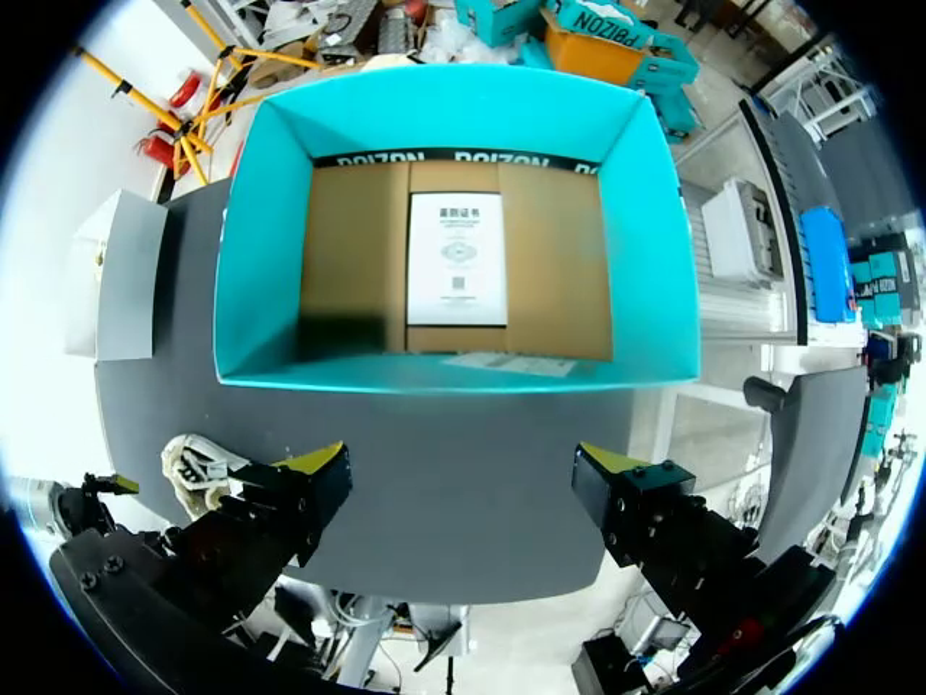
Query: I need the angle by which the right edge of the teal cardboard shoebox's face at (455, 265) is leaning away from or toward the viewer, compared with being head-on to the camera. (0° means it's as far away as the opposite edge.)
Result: Toward the viewer by 1°
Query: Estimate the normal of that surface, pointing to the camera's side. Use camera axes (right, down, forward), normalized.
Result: x=0.00, y=0.03, z=-1.00
